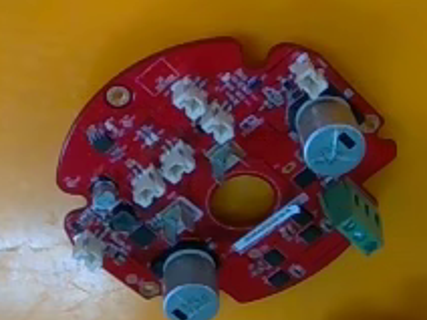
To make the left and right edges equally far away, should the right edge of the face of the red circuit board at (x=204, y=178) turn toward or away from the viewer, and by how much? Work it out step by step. Normal (right, down, forward): (0.09, 0.60, -0.80)
Result: Turn it 6° toward the viewer
